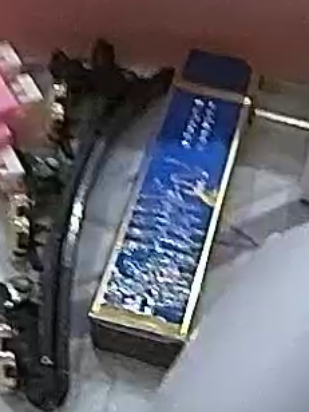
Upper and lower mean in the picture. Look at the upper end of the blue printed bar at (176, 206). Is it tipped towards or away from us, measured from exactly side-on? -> away from us
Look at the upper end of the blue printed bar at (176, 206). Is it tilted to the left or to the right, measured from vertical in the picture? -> to the right
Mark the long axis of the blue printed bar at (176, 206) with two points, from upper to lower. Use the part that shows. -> (224, 55) and (127, 358)
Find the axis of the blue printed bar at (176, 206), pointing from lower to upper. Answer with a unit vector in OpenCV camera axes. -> (0.27, -0.80, 0.54)
